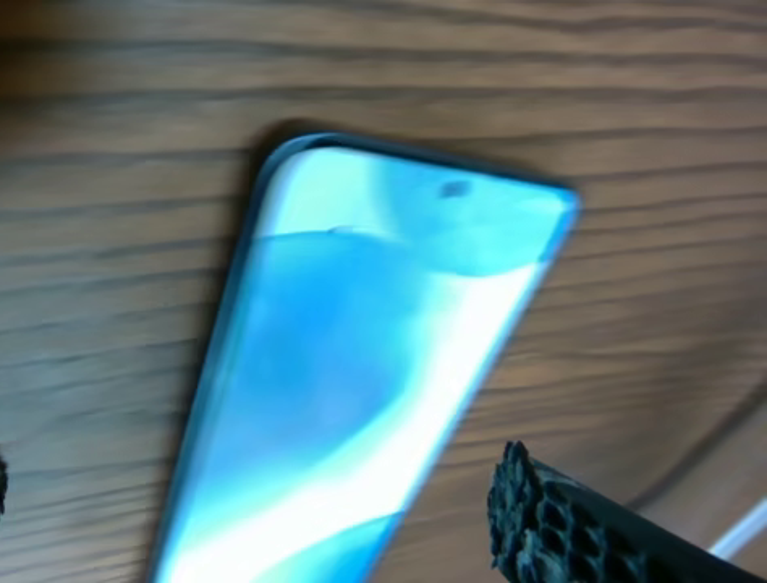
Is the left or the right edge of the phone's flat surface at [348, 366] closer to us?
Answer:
Left
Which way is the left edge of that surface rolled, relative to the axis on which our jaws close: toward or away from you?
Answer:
Toward
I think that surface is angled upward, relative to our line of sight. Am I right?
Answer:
No
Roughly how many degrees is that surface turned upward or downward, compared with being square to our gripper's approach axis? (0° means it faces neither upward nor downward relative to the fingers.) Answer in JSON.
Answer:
{"direction": "down", "degrees": 6}
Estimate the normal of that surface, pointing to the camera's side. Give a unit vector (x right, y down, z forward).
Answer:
[0.55, 0.50, -0.67]
